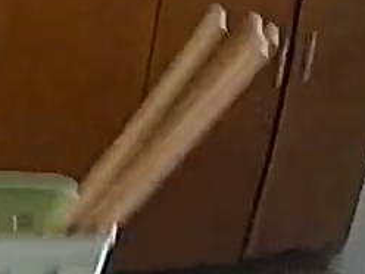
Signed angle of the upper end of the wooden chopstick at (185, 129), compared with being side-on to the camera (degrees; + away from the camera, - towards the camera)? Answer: -8
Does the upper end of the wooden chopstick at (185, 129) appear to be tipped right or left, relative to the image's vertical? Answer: Right
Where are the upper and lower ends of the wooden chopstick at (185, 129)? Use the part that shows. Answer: (269, 23) and (95, 231)
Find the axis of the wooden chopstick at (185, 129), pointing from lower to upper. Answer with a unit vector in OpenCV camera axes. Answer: x=0.66, y=-0.73, z=-0.15
